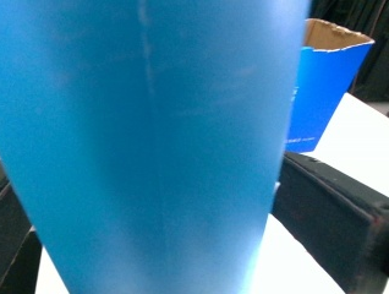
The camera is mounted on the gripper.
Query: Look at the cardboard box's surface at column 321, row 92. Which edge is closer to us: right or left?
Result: left
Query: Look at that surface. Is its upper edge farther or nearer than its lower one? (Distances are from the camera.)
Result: nearer
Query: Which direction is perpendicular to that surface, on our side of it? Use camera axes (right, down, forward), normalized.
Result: [0.27, 0.64, -0.72]
